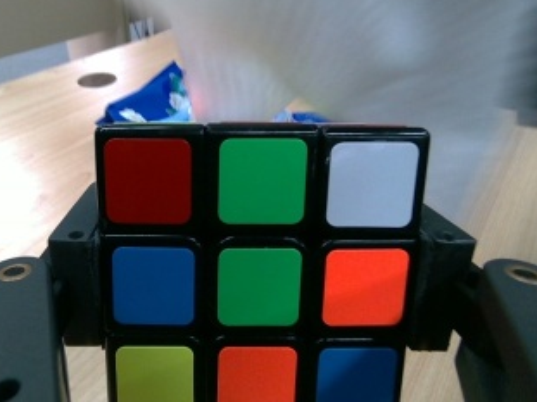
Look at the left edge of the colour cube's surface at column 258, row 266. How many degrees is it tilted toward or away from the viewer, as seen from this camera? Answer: toward by 6 deg
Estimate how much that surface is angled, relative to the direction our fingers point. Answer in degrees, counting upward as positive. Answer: 9
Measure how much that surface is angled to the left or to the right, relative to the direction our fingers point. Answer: left by 2 deg
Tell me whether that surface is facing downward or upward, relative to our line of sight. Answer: down
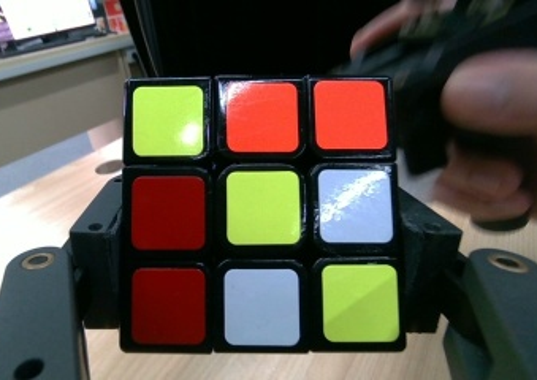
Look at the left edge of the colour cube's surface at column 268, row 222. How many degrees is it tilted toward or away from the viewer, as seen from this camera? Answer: toward by 5 deg
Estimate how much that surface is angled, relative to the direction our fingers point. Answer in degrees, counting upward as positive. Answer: 21
